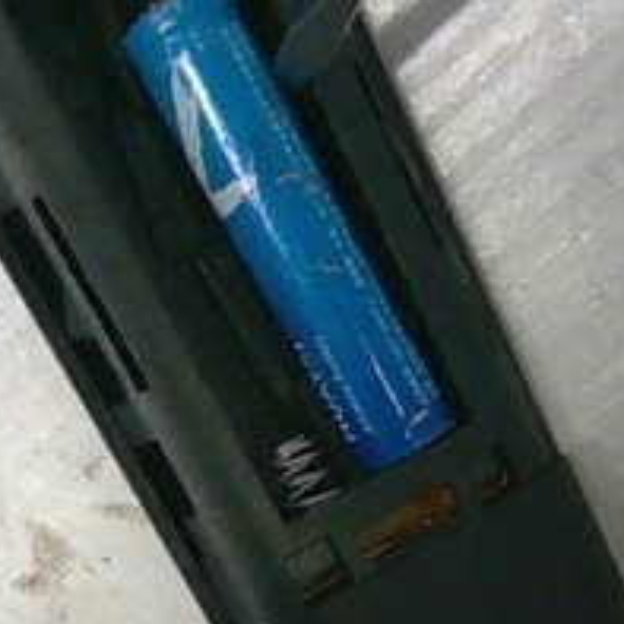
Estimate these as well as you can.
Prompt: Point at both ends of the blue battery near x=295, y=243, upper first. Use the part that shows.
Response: x=162, y=1 and x=412, y=454

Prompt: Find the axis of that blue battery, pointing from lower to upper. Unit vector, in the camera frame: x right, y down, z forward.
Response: [-0.48, -0.87, 0.04]

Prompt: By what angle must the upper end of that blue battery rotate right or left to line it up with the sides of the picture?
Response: turn it right by 29 degrees

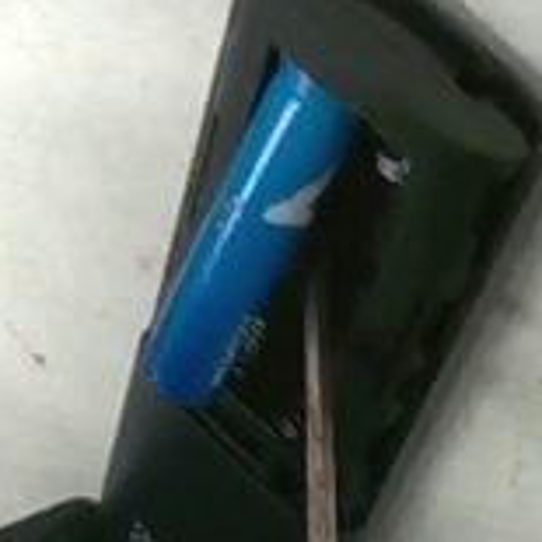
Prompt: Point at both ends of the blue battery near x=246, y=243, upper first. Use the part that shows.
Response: x=325, y=81 and x=171, y=399

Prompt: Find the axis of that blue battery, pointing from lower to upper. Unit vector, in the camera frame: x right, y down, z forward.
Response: [0.36, -0.69, -0.62]

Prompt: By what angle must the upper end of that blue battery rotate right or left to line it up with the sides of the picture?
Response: turn it left by 26 degrees

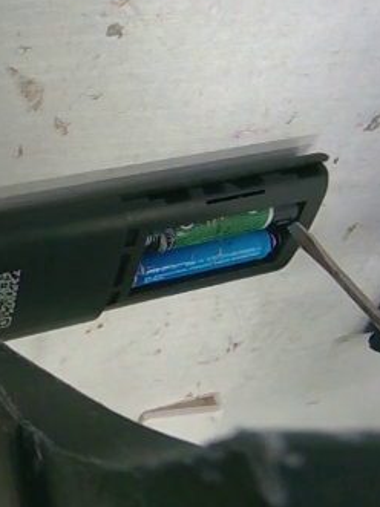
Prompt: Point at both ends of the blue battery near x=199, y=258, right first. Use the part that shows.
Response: x=276, y=241 and x=129, y=274

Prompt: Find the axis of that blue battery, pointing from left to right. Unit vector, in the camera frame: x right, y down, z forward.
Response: [0.75, -0.19, 0.64]

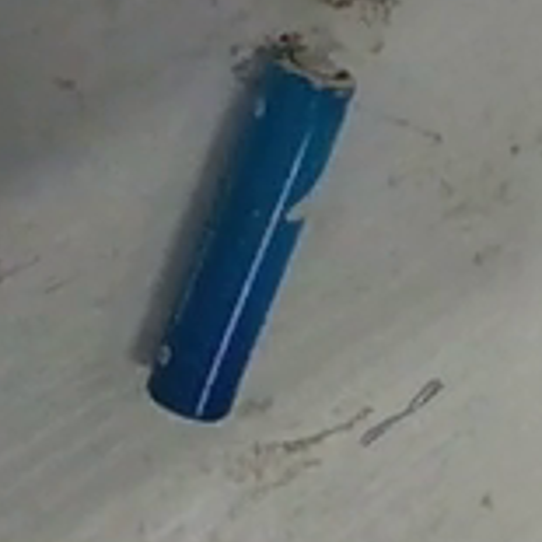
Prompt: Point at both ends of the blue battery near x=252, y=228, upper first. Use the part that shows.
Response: x=318, y=52 and x=182, y=415

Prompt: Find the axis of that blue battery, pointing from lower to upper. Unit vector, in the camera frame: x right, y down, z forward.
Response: [0.33, -0.88, -0.33]

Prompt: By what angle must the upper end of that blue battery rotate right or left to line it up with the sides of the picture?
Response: turn it left by 21 degrees

